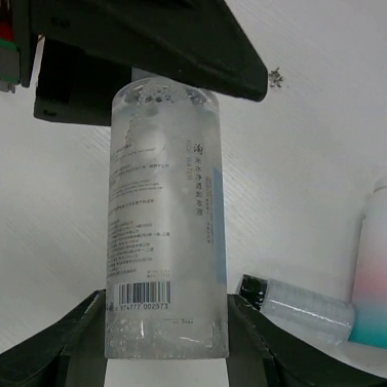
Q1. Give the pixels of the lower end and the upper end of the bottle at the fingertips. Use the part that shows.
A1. (165, 359) and (170, 77)

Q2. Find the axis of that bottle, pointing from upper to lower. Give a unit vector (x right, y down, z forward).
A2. x=0.01, y=0.93, z=-0.38

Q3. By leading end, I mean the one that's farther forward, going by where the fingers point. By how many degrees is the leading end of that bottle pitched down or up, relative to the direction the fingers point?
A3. 26 degrees up.

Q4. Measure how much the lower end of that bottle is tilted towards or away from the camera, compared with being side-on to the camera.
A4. 21 degrees towards the camera.

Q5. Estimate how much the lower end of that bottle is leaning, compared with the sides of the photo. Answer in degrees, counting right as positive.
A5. -1

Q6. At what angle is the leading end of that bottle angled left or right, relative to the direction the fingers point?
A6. 1 degree right.

